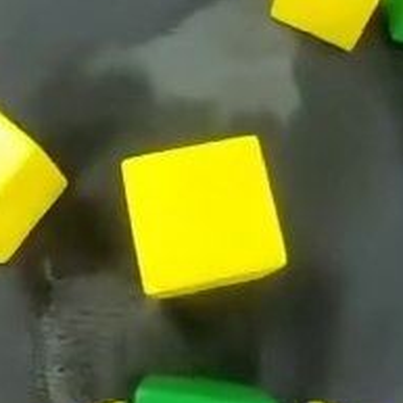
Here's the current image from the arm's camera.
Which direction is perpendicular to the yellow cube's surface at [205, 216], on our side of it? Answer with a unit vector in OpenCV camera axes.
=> (0.04, -0.28, -0.96)
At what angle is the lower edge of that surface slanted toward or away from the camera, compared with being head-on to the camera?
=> 14 degrees toward
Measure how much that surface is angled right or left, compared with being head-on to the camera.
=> 3 degrees right
